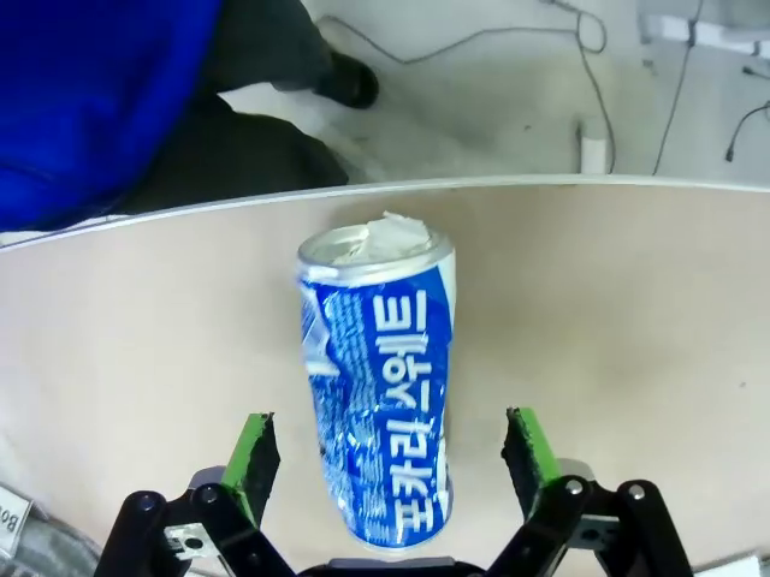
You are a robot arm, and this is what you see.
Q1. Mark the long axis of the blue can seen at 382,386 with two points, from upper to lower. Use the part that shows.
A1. 377,223 and 388,548

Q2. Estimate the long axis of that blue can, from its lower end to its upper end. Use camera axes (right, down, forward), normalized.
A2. [-0.02, -0.93, -0.37]

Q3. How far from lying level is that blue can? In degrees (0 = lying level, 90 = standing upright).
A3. 1°

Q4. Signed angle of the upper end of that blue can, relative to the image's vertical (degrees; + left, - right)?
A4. 2

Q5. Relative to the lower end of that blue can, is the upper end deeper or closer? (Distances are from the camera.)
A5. closer

